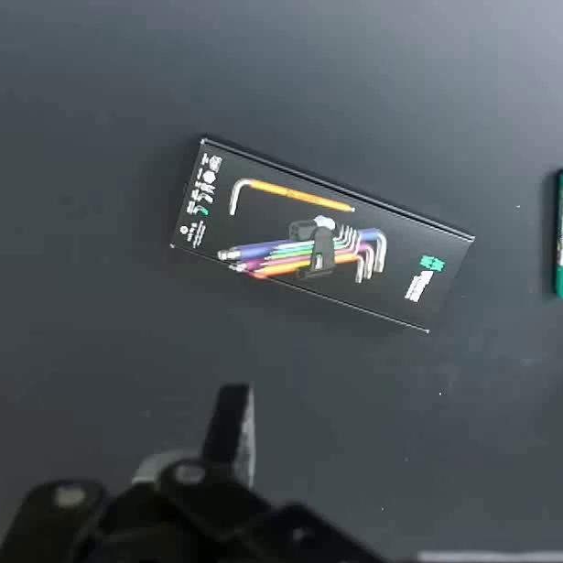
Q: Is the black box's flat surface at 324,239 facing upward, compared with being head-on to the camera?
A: no
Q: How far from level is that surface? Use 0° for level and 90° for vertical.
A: 0°
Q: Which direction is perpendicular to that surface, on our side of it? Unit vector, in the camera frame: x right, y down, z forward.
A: (0.01, 0.35, -0.94)
